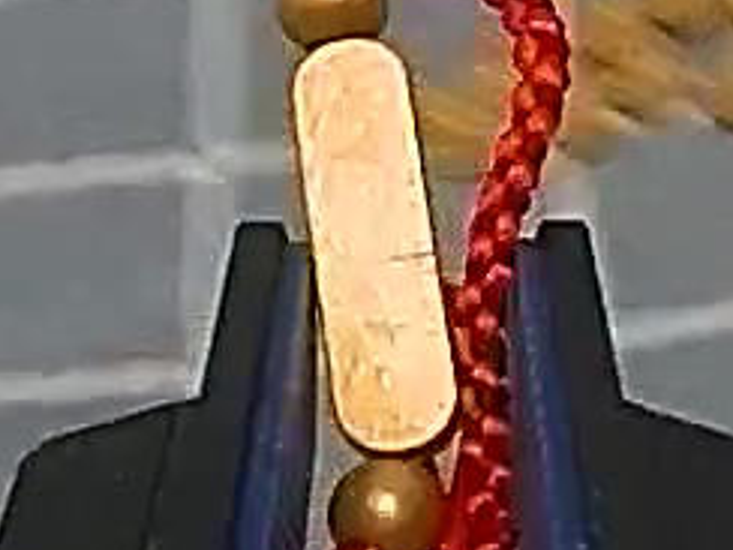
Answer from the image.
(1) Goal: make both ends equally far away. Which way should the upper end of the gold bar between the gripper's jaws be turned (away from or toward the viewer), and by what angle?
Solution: turn it toward the viewer by 30°
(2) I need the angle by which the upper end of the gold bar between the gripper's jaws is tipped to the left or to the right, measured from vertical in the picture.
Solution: to the left by 8°
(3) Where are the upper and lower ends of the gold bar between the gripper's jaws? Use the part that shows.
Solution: (345, 37) and (405, 451)
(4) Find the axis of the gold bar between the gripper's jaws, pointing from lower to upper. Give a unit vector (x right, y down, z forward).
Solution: [-0.12, -0.87, 0.47]
